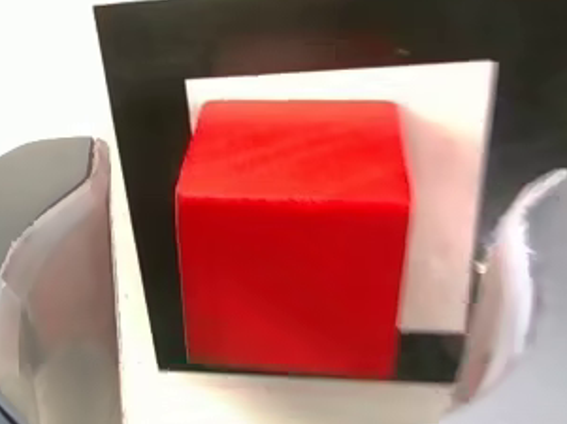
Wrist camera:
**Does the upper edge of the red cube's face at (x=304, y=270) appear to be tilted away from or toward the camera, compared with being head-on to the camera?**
Toward

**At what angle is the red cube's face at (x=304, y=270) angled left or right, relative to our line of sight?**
Left by 3°

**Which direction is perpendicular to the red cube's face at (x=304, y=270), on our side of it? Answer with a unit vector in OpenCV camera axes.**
x=-0.05, y=0.52, z=-0.85

